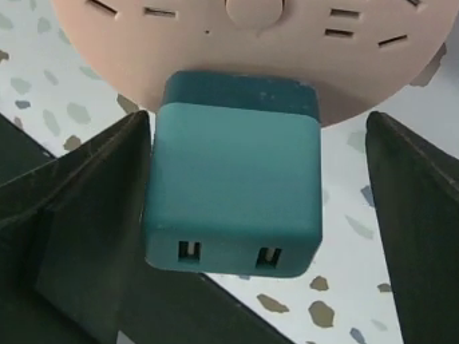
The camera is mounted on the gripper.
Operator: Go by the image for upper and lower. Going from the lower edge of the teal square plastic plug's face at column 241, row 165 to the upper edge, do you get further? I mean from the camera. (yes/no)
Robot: Yes
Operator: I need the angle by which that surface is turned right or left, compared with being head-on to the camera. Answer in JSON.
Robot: {"direction": "right", "degrees": 5}
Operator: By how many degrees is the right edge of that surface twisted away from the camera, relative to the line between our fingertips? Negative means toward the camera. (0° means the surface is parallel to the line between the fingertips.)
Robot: 7
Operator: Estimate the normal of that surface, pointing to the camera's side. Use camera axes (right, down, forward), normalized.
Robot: (0.07, -0.33, -0.94)
